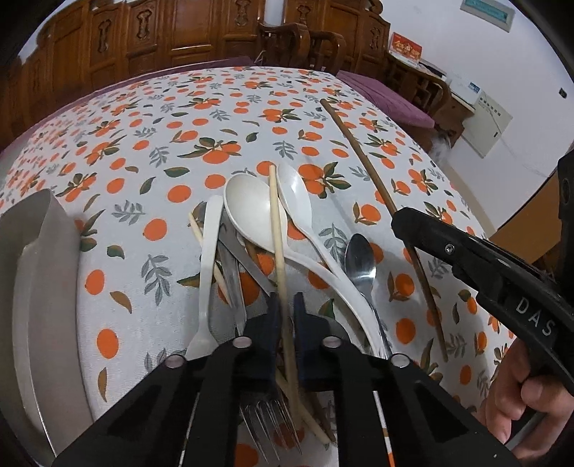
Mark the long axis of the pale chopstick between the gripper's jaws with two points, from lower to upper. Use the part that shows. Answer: (297, 428) and (270, 164)
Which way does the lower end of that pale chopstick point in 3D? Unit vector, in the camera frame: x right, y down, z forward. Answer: x=0.10, y=0.88, z=-0.46
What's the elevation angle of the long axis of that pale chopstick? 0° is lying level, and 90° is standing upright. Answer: 5 deg.
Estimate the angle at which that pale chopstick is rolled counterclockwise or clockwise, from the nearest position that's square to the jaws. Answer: 8 deg counterclockwise.
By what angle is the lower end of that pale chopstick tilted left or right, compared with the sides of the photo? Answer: 6 deg right.
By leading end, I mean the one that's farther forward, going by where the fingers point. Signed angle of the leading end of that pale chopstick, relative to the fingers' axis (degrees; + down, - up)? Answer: -50
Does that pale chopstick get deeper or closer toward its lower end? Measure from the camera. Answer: Closer.
